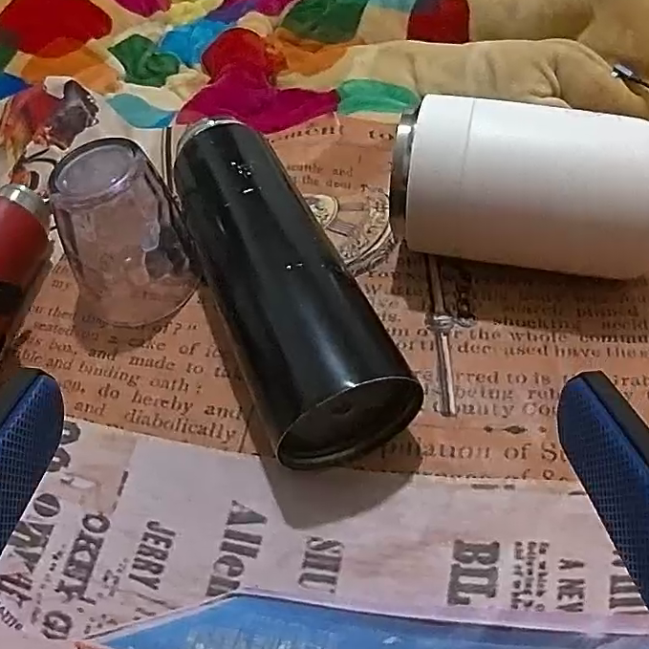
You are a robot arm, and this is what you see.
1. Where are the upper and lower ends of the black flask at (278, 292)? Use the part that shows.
(197, 126) and (363, 455)
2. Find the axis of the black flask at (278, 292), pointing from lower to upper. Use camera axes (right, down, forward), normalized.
(-0.39, -0.71, 0.58)
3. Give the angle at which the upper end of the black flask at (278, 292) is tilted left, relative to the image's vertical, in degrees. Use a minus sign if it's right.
27
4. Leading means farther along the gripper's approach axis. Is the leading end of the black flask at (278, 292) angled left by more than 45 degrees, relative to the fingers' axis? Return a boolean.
False
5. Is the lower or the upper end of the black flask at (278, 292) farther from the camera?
The upper end.
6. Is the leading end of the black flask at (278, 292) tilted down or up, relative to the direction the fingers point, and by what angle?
Up by 25 degrees.
